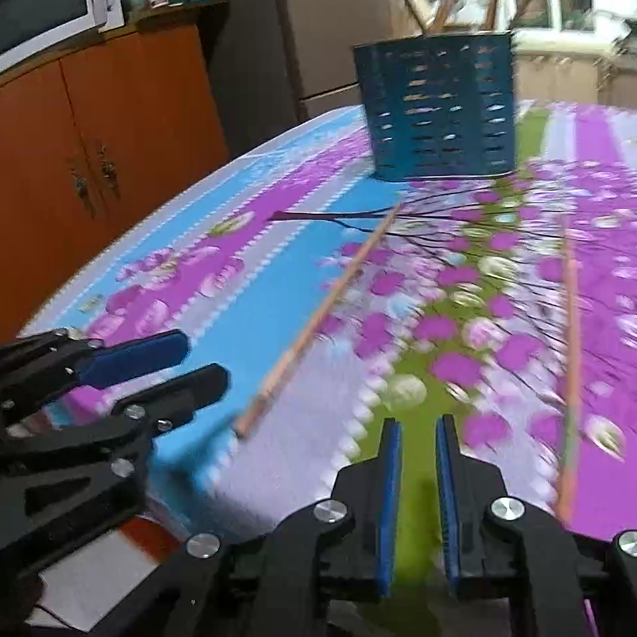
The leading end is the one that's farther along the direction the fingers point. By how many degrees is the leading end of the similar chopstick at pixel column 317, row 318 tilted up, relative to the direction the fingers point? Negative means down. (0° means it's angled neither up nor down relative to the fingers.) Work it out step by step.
Ends: upper column 401, row 202; lower column 240, row 437
Axis, lower to upper (right, down, forward): (0.44, -0.64, 0.63)
Fingers: (0.23, -0.22, 0.95)
Result: 29

